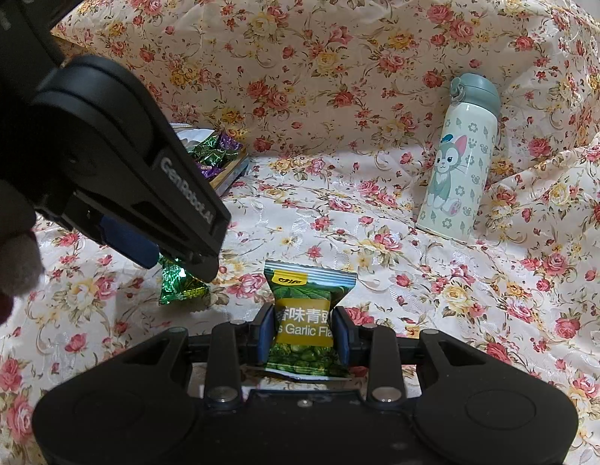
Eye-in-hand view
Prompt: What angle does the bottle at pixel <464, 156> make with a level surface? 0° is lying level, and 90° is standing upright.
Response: 68 deg

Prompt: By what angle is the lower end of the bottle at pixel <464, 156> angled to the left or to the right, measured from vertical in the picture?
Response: to the left by 12 deg

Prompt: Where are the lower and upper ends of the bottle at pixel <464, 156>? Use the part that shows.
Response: <442, 236> and <477, 74>

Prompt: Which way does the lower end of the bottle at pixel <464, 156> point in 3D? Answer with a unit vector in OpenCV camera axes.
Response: (-0.23, 0.95, 0.22)

